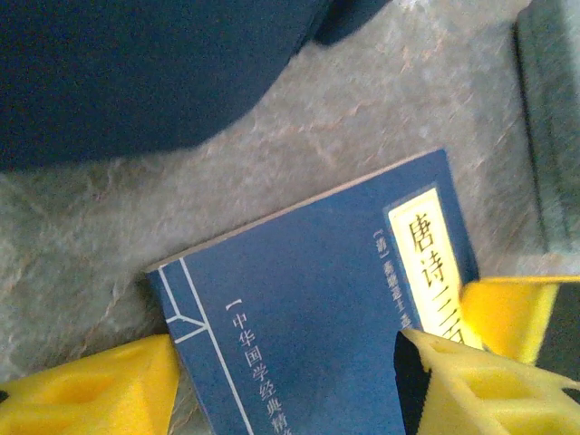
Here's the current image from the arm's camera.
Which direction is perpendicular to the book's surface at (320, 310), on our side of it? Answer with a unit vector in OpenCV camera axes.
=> [0.55, -0.07, -0.83]
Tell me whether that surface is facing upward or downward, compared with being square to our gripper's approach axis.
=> Up.
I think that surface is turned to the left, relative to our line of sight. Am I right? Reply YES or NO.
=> NO
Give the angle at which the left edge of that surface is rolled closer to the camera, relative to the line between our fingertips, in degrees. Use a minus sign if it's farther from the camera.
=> 34
